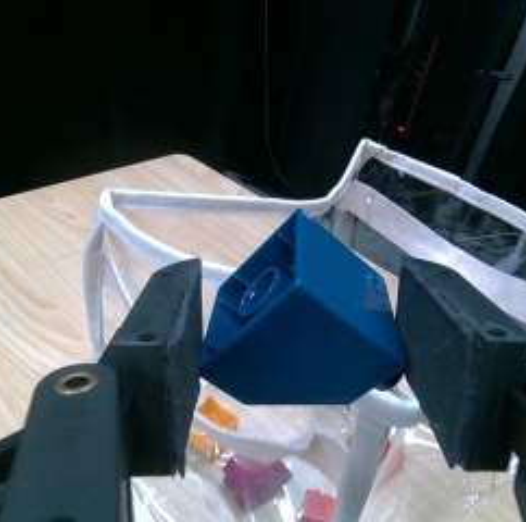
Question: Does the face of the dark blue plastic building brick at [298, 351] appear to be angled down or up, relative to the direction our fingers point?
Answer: Down

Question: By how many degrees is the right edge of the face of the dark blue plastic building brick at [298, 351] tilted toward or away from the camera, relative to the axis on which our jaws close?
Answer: 3° toward the camera

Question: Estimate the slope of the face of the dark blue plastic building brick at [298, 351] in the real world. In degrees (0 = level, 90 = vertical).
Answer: 83°

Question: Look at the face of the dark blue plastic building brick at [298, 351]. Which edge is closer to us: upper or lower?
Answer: The upper edge

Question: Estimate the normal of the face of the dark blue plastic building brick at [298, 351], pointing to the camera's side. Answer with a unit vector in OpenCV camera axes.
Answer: (-0.04, 0.49, -0.87)

